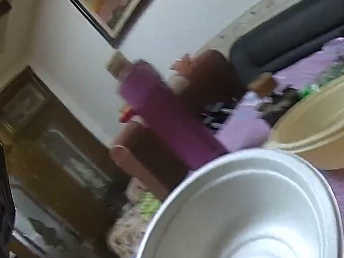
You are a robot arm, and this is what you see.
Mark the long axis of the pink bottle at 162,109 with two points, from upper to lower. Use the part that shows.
116,51 and 210,167

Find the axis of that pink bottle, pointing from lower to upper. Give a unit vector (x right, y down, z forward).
[-0.64, -0.75, -0.16]

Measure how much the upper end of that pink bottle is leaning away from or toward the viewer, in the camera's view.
Toward the viewer by 6°.

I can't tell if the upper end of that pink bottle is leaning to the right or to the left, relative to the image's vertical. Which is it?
To the left.

